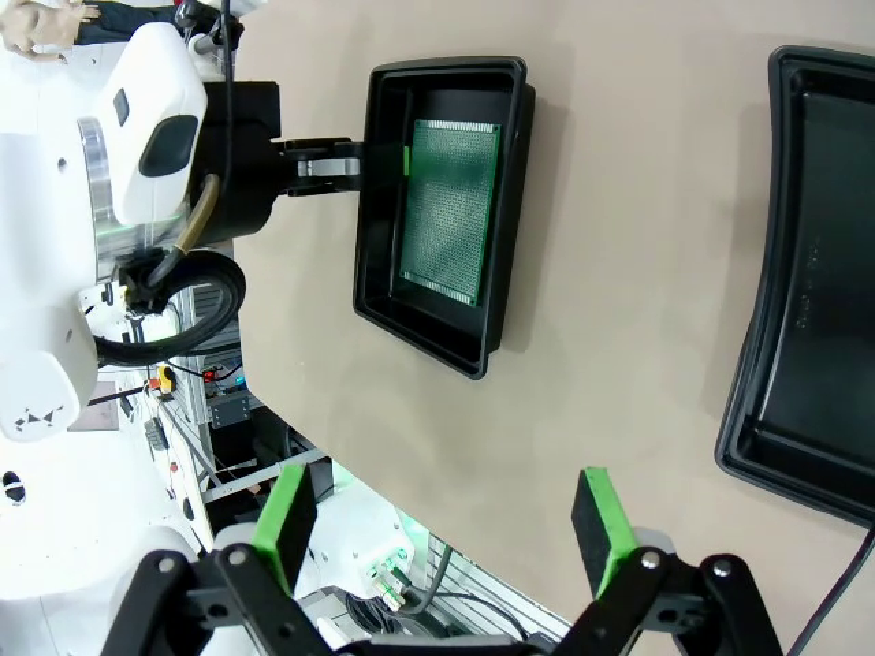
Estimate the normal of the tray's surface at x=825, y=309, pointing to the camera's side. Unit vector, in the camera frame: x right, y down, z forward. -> (-0.72, 0.18, -0.67)
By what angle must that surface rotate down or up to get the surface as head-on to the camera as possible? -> Turn it up by 8 degrees.
